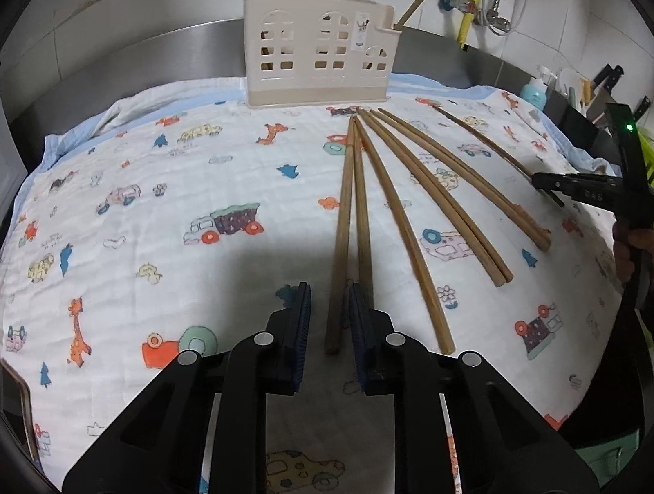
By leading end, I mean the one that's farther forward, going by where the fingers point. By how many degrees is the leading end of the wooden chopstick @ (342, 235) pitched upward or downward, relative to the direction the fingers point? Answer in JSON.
{"direction": "up", "degrees": 35}

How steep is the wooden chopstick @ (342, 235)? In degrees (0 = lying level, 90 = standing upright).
0°

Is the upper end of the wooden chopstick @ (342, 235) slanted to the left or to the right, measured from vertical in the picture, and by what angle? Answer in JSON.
{"direction": "right", "degrees": 5}

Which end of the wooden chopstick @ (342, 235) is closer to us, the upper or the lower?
the lower end

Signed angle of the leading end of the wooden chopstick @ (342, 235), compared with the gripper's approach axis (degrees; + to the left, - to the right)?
-7

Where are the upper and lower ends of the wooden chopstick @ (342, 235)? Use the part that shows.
(352, 116) and (331, 353)

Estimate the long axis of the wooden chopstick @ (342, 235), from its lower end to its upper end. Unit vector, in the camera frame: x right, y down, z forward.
[0.11, -0.81, 0.58]

